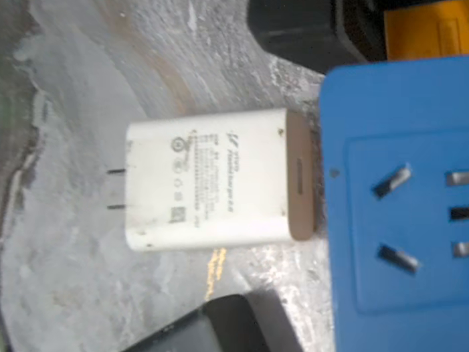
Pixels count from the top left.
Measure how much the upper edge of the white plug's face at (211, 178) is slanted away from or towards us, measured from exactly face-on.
Away from us by 3°

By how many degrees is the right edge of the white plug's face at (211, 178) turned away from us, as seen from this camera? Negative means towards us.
-31

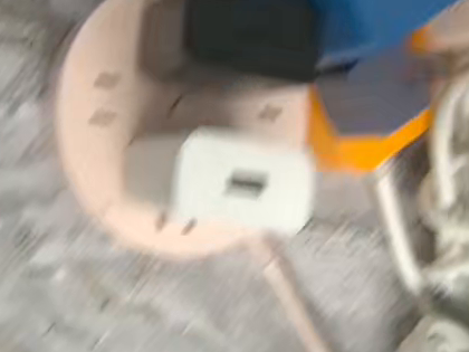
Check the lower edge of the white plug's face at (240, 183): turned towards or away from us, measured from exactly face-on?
Away from us

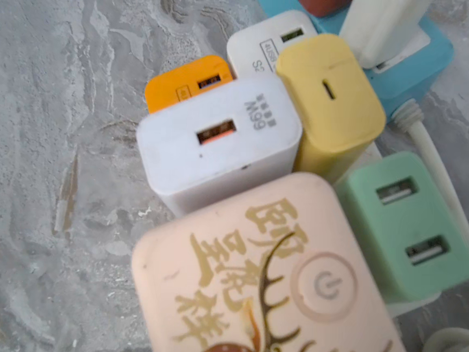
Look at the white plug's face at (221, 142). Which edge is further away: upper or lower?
The upper edge

